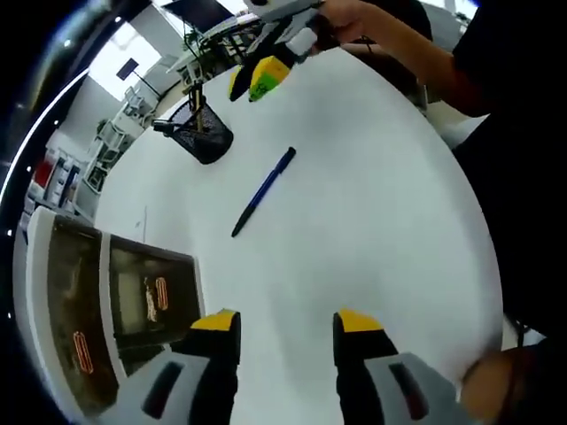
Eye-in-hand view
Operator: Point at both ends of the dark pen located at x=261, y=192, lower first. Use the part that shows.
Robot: x=231, y=236 and x=294, y=148
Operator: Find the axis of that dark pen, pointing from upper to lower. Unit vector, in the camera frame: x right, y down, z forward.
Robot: (-0.56, 0.82, -0.13)
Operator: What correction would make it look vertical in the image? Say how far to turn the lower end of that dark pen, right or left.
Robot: turn it right by 35°
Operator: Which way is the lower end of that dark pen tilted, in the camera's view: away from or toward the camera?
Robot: toward
